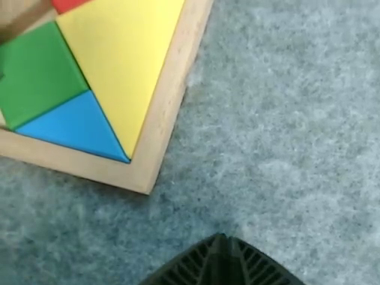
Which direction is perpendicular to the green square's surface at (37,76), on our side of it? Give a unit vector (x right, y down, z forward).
(-0.14, -0.25, -0.96)

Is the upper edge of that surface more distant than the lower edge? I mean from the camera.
Yes.

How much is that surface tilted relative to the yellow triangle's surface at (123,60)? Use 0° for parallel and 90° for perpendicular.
2°.

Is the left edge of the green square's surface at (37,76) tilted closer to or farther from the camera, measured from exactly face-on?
Farther.

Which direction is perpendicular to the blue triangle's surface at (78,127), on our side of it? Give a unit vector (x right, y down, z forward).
(-0.15, -0.27, -0.95)

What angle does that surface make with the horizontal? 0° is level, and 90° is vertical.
1°.

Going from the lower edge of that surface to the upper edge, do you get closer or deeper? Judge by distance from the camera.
Deeper.

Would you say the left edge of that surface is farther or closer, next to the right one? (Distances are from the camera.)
Farther.

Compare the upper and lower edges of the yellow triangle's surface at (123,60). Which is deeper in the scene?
Upper.

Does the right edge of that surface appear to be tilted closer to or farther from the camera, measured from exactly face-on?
Closer.

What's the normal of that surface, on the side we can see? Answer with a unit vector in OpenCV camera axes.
(-0.11, -0.25, -0.96)

